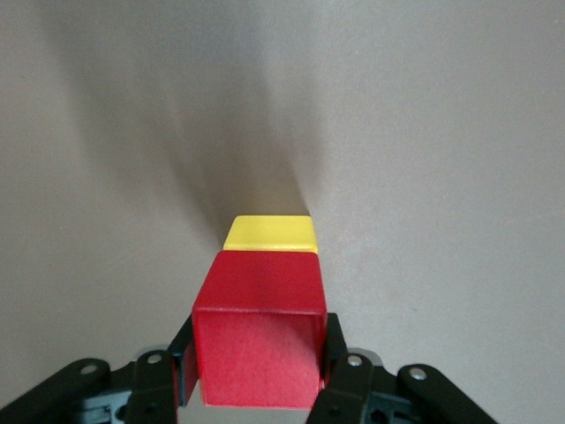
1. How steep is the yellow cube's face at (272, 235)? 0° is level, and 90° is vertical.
90°
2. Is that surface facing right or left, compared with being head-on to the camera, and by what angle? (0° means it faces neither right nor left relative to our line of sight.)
right by 3°
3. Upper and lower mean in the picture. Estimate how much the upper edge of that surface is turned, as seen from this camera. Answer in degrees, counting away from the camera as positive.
69
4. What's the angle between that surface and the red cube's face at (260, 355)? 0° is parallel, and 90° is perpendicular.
88°
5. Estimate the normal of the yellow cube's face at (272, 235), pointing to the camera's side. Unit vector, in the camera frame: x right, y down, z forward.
x=0.03, y=-0.96, z=-0.29
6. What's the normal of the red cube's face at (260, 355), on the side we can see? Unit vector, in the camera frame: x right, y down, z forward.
x=-0.02, y=0.26, z=-0.96
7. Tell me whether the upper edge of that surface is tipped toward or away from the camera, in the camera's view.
toward the camera
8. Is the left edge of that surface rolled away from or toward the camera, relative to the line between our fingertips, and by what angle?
away from the camera by 1°
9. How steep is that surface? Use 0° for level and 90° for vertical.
2°
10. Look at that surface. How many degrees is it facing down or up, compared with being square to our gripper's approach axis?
down by 11°
